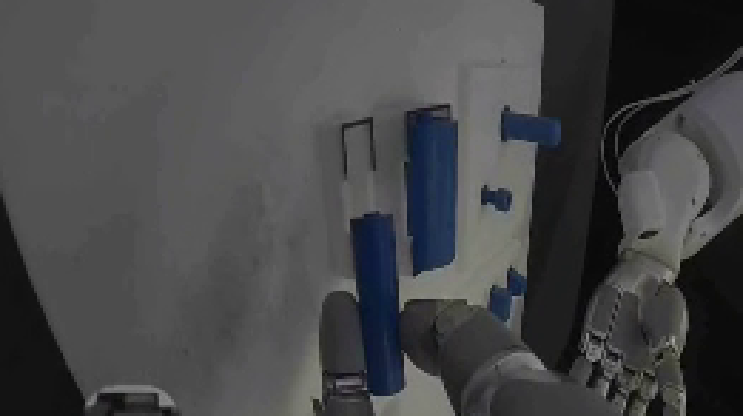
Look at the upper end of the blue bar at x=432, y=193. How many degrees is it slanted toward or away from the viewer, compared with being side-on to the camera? 14° toward the viewer.
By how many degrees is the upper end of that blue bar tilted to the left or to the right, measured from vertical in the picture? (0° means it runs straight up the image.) 0°.
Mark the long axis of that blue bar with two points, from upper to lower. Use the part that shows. x=432, y=112 and x=431, y=272
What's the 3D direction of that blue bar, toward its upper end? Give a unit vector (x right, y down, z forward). [-0.06, -0.96, -0.26]
